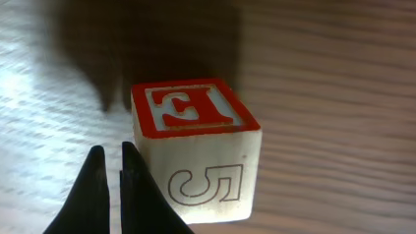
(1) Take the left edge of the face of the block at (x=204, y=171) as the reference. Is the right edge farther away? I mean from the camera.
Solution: Yes
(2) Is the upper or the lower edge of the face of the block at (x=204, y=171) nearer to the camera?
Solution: The upper edge
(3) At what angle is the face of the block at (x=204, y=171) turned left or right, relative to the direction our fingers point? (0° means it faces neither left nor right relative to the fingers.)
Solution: Right by 4°
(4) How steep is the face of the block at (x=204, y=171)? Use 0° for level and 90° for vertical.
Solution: 5°
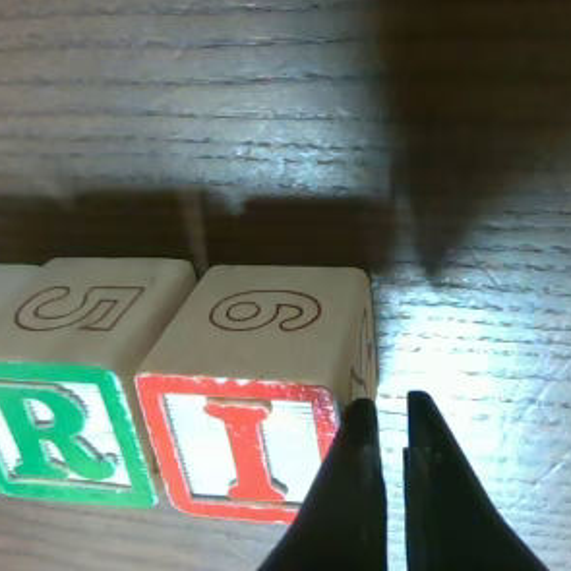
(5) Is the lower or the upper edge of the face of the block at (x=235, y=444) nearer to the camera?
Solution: The upper edge
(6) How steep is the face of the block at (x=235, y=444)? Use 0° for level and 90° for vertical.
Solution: 2°
